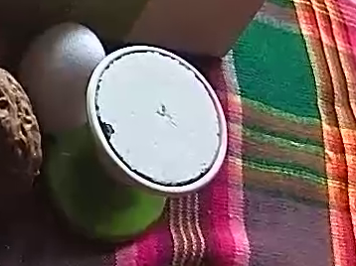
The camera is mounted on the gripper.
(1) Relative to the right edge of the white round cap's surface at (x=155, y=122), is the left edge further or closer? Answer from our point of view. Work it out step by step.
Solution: Normal (right, down, forward): x=0.49, y=-0.47, z=-0.74
Result: closer
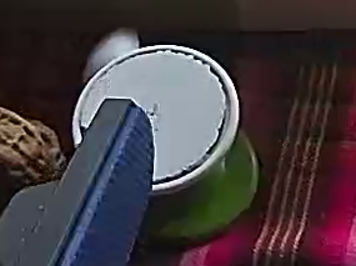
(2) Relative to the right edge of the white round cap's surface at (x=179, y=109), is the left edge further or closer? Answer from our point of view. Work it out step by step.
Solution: Normal (right, down, forward): x=-0.21, y=-0.48, z=-0.85
Result: further
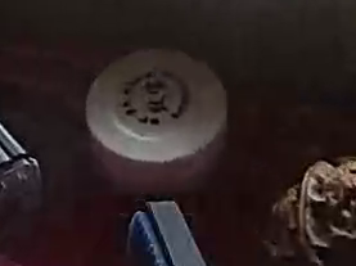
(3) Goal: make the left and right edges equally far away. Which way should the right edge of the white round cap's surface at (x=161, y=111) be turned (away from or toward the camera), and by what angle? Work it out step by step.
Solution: Normal (right, down, forward): x=-0.03, y=-0.58, z=-0.82
Result: turn it 3 degrees away from the camera
